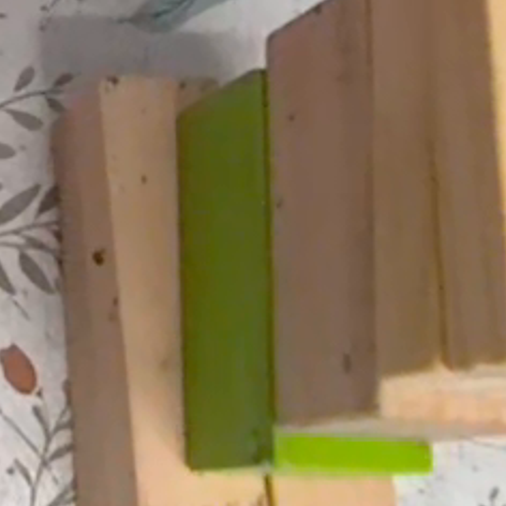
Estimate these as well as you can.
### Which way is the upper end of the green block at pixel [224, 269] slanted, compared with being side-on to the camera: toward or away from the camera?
Away.

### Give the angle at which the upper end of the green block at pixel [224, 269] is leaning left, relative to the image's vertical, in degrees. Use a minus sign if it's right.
2

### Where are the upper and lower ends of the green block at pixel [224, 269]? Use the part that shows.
[217, 74] and [231, 469]

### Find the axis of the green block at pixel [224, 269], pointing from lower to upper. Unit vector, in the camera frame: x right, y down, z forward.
x=-0.03, y=-0.98, z=0.17

